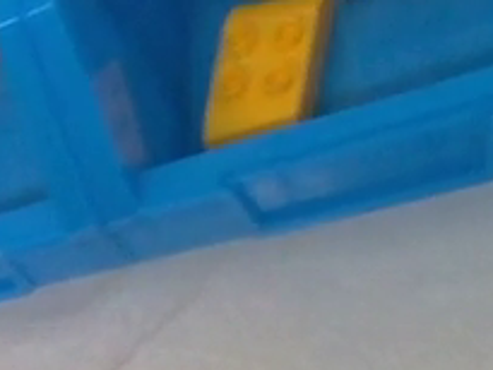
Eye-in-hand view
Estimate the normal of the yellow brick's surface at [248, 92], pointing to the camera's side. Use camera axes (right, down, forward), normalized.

(-0.24, -0.51, -0.83)

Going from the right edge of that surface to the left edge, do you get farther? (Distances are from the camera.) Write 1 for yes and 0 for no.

1

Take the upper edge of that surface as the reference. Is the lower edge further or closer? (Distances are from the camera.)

Closer

